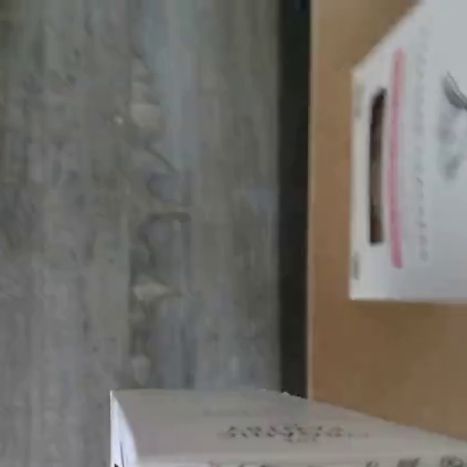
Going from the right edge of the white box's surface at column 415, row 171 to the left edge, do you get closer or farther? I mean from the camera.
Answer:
farther
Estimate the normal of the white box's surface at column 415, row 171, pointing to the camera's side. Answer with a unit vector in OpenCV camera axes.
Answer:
(-0.99, -0.01, -0.17)
